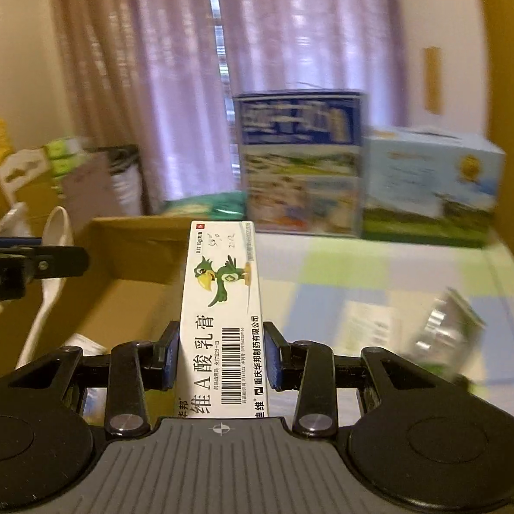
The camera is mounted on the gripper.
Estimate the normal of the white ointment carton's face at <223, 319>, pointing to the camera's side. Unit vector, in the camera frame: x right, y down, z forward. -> [0.04, -0.68, -0.73]
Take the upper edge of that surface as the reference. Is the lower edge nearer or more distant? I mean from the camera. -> Nearer
